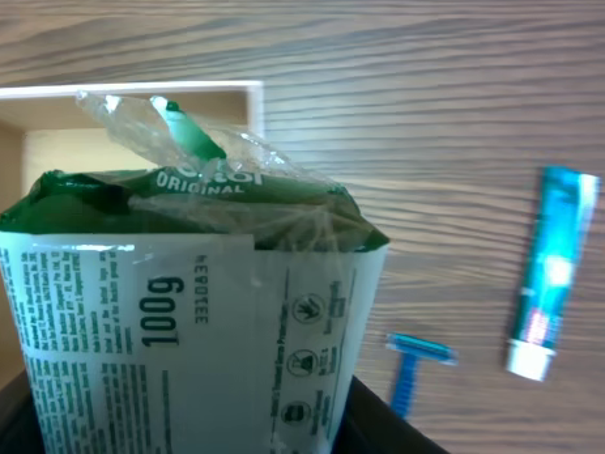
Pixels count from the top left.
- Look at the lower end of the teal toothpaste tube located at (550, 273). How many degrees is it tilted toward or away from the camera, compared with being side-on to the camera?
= 7 degrees toward.
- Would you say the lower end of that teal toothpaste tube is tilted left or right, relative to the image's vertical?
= Left.
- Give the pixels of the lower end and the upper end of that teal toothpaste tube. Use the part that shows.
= (526, 377) and (576, 167)
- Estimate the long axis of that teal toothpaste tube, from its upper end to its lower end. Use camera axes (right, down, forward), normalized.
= [-0.25, 0.96, -0.10]
